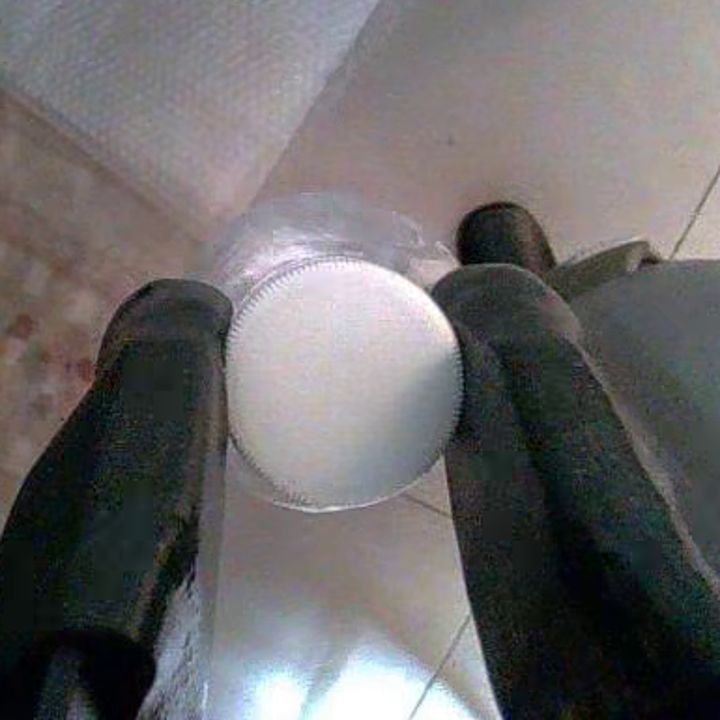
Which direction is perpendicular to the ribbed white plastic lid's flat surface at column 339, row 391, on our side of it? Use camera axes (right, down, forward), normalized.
x=0.01, y=0.22, z=-0.98
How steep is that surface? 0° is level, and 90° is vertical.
10 deg.
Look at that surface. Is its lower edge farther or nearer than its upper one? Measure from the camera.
Farther.
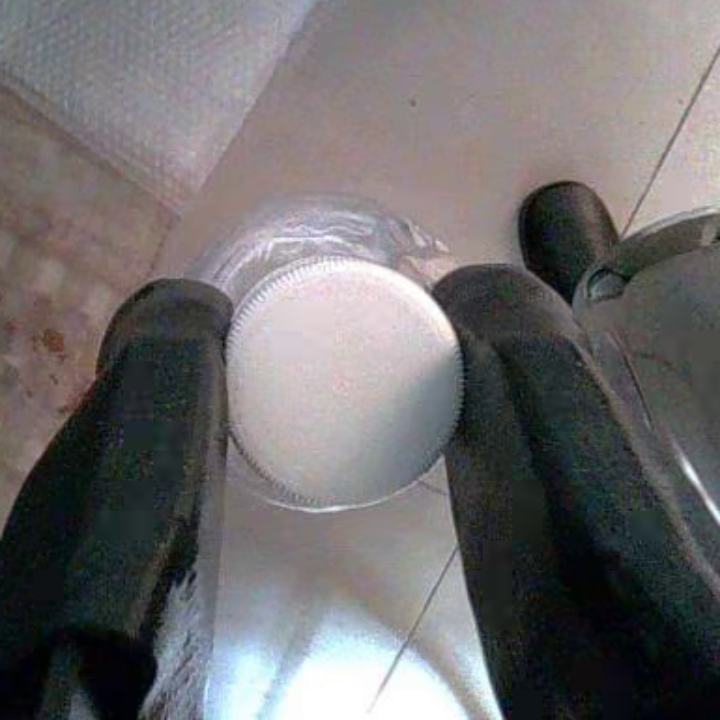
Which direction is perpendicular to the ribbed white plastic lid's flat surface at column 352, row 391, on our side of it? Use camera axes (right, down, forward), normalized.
x=0.17, y=0.39, z=-0.90
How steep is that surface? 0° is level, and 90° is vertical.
17 deg.
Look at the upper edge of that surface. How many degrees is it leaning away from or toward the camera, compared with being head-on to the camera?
Toward the camera by 26 deg.
